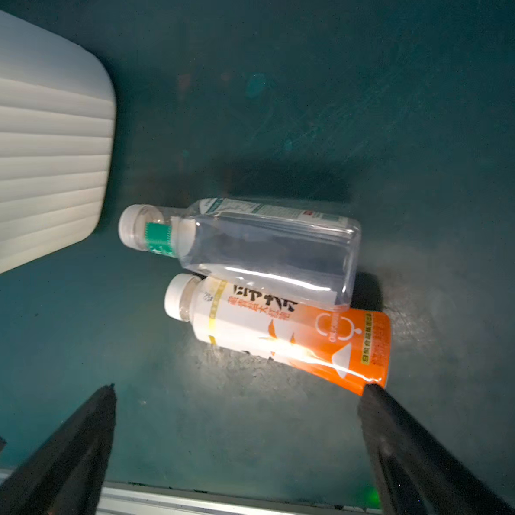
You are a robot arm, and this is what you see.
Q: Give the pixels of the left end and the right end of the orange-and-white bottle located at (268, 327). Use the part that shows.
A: (165, 294) and (388, 365)
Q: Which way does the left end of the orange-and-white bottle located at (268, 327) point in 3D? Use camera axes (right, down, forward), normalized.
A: x=-0.95, y=-0.21, z=0.25
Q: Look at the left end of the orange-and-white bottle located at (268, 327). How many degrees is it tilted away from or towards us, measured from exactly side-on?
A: Away from us by 11°
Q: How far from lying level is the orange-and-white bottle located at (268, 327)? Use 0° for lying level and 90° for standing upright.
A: 2°
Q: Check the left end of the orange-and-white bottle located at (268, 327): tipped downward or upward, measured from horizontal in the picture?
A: Upward
